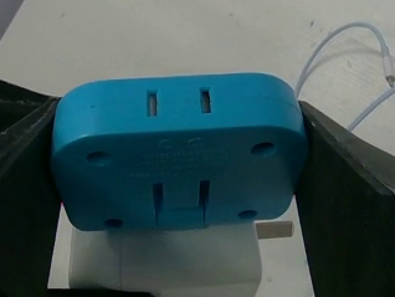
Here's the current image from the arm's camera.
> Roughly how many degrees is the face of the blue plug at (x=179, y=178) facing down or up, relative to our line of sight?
down by 59 degrees
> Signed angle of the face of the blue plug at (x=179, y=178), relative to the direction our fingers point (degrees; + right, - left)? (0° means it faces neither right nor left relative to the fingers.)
4
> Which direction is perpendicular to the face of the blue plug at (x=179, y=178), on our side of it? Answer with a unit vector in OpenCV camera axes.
[0.08, 0.82, -0.56]
